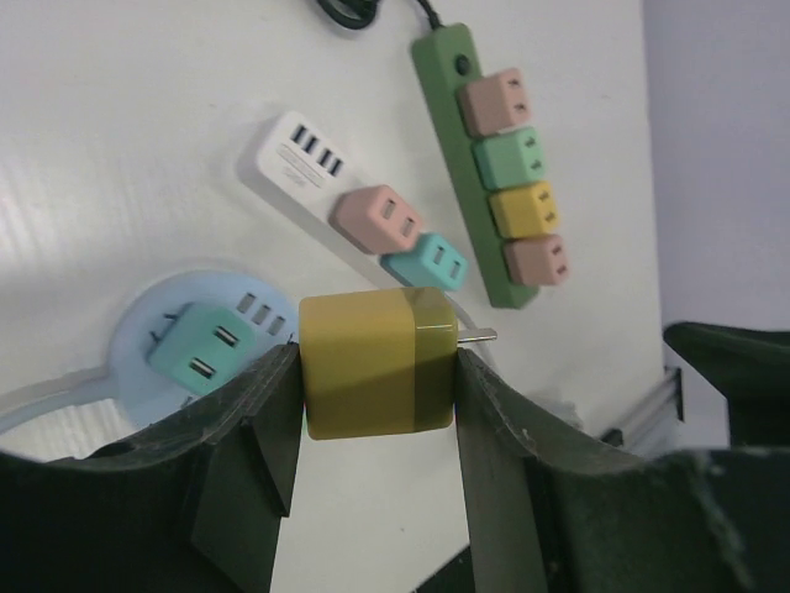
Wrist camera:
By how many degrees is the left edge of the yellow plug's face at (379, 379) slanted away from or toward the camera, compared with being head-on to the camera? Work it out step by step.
Normal (right, down, forward): (0.13, 0.37, -0.92)
Result: toward the camera by 7°

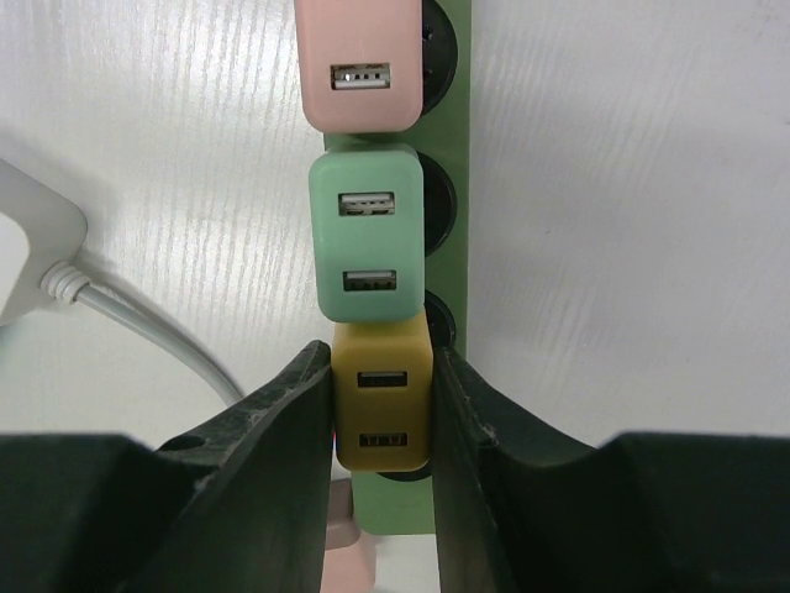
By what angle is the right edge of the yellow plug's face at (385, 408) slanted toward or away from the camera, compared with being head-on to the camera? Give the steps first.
Normal (right, down, forward): (0.02, 0.31, -0.95)
Result: 0°

